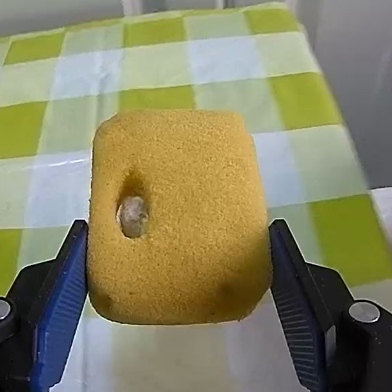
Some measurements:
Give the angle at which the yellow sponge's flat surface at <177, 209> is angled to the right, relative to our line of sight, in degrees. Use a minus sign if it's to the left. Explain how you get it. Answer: Normal (right, down, forward): [0.06, -0.38, -0.92]
Result: 1
